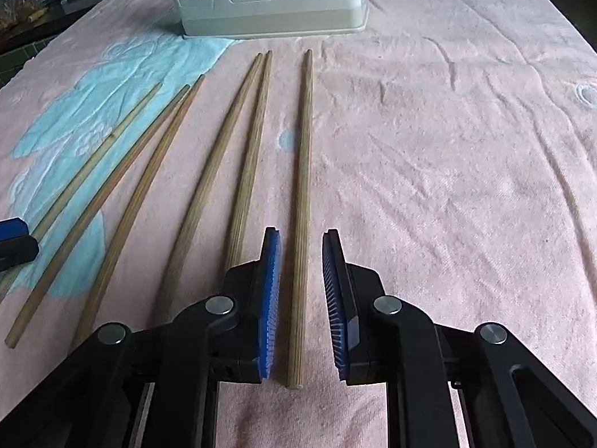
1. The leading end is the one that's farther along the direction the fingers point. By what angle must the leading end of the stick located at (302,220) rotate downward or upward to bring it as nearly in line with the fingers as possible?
Turn it 32 degrees downward.
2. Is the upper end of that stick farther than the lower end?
Yes.
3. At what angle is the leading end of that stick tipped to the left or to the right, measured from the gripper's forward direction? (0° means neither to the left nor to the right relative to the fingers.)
3 degrees to the right.
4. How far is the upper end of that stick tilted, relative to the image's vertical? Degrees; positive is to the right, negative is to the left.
2
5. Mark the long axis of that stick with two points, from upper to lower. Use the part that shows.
(308,50) and (295,388)
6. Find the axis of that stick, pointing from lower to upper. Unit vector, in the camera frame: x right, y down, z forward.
[0.04, -0.85, 0.53]
